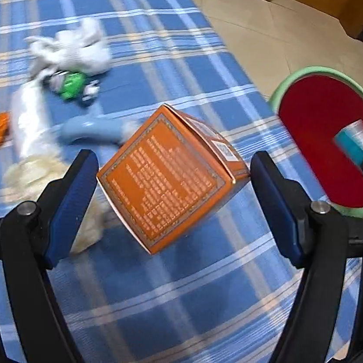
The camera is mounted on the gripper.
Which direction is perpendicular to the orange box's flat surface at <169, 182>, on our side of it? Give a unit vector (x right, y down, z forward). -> x=-0.35, y=0.11, z=-0.93
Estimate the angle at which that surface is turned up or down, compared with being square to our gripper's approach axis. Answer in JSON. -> {"direction": "up", "degrees": 29}
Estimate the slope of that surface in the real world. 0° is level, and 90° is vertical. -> 45°
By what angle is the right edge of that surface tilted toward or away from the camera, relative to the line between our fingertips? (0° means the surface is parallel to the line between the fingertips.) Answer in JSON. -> {"direction": "toward", "degrees": 22}
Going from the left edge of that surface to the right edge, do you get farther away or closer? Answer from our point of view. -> closer
